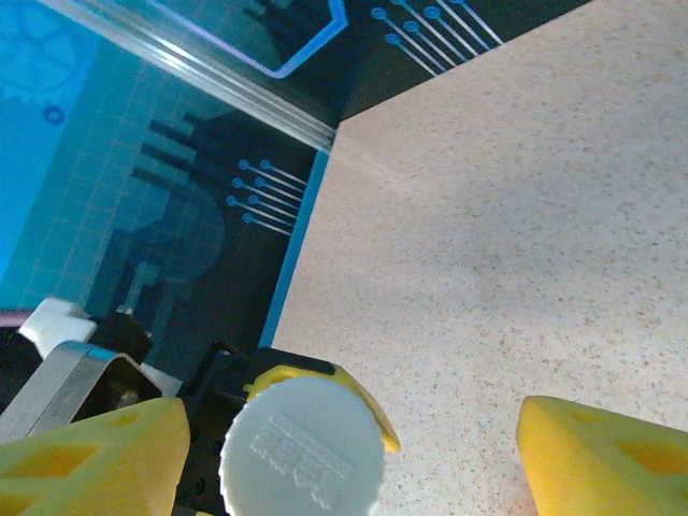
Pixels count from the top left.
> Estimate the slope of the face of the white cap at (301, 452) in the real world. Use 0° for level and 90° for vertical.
55 degrees
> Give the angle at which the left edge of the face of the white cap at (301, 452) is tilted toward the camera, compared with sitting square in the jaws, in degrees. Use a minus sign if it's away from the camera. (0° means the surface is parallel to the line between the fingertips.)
2
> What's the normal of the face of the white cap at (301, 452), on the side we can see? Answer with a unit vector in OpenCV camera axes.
(0.02, -0.53, -0.85)
